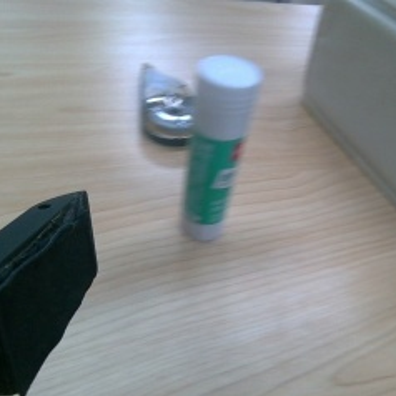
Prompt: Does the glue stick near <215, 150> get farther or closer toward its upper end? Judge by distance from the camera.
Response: Closer

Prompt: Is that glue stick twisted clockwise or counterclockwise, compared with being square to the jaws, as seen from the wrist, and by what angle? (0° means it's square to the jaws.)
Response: 12° CW

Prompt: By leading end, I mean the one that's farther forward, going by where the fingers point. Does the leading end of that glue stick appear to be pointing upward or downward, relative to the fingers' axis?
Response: Down

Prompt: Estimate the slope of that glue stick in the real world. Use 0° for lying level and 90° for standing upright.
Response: 88°

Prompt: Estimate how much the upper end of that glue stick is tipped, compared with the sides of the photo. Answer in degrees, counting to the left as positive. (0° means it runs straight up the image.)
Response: -11

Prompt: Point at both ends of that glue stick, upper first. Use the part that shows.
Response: <234, 56> and <198, 240>

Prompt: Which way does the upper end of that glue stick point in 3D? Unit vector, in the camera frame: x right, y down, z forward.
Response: [0.12, -0.71, -0.69]

